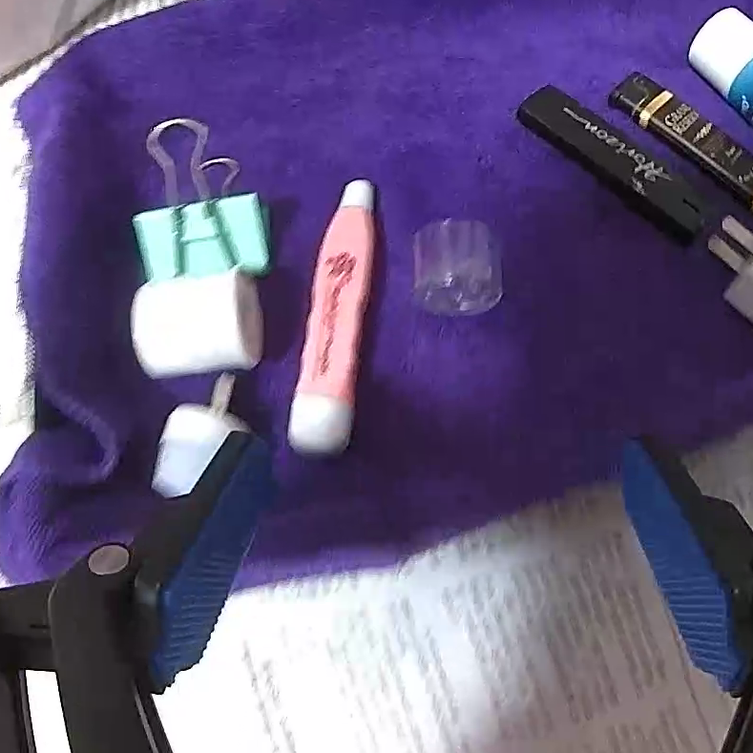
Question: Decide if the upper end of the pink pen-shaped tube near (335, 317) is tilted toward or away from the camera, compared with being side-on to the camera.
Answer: Away

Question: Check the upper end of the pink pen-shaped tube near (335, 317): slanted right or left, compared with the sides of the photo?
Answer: Right

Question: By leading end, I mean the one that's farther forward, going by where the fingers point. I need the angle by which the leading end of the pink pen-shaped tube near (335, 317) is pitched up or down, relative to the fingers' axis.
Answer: 47° up

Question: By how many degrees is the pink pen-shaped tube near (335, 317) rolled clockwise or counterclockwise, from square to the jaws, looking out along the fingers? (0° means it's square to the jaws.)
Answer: 6° clockwise

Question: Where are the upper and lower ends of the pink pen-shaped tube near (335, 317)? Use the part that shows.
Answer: (361, 180) and (314, 455)

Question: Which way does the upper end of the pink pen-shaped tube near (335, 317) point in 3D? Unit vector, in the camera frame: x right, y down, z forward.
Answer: [0.12, -0.94, 0.31]

